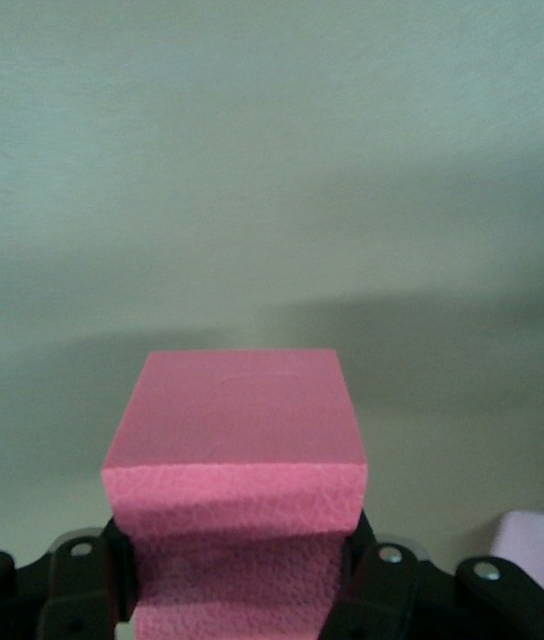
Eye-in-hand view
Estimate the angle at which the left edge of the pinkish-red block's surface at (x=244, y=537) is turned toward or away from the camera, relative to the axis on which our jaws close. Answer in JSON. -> {"direction": "toward", "degrees": 1}
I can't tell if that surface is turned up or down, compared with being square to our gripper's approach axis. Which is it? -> Down
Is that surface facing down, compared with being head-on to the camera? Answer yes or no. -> Yes
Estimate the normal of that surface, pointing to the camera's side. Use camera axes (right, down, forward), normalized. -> [0.02, 0.40, -0.92]
